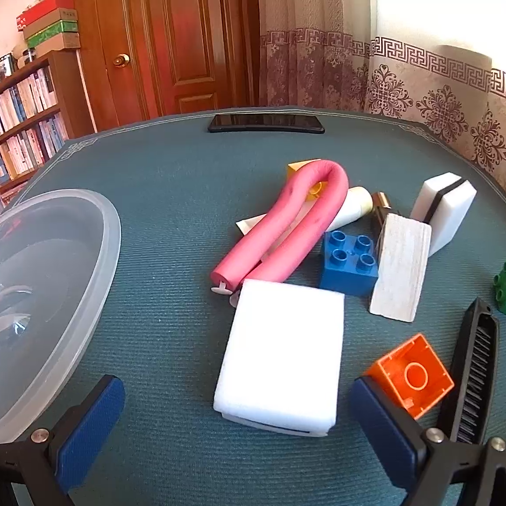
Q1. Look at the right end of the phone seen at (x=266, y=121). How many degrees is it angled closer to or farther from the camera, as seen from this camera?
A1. 0 deg

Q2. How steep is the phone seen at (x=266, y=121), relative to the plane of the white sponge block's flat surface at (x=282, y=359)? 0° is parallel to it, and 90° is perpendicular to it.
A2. 1 deg

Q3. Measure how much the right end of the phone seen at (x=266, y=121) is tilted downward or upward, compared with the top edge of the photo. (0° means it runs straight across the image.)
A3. downward by 1 deg

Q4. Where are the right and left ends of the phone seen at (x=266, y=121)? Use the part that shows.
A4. (x=324, y=125) and (x=207, y=123)

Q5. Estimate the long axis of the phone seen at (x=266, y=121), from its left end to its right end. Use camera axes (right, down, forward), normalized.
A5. [1.00, 0.02, -0.04]

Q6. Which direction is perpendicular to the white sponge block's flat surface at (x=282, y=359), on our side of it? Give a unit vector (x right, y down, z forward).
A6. [0.00, -0.68, -0.73]

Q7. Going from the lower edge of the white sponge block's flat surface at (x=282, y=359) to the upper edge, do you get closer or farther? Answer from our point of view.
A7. farther

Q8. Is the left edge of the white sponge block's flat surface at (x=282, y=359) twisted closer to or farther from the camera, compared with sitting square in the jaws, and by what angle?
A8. farther from the camera by 4 deg

